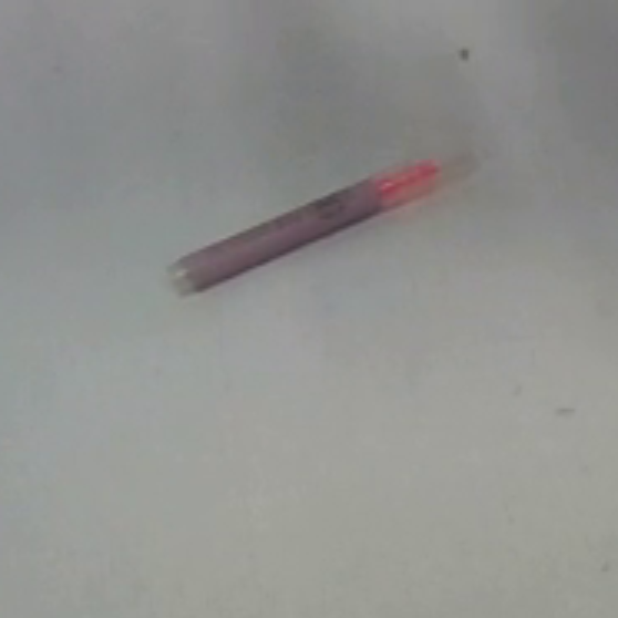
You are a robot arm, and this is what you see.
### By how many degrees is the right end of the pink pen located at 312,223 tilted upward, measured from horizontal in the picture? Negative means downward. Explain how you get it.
Ends: right 449,165; left 173,282
Result: 23

